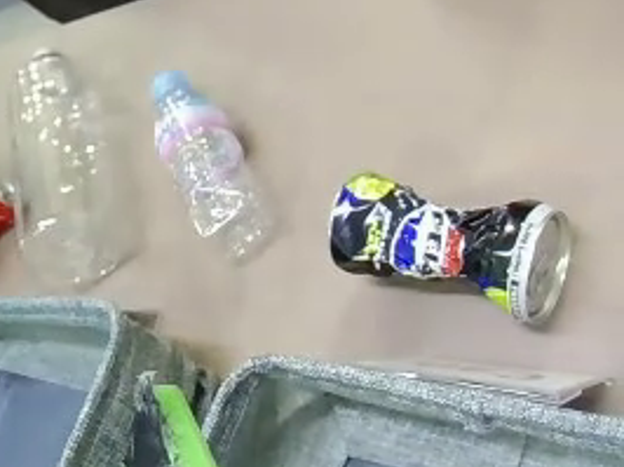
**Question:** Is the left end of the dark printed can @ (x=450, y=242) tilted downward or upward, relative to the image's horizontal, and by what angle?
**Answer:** Upward by 11°.

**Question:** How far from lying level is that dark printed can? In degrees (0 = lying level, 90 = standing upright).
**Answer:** 2°.

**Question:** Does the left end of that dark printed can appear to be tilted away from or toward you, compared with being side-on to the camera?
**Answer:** Away from me.

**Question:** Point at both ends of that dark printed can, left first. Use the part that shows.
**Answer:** (x=331, y=219) and (x=568, y=267)

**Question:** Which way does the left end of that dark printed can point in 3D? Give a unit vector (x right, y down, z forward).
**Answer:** x=-0.74, y=-0.15, z=0.65

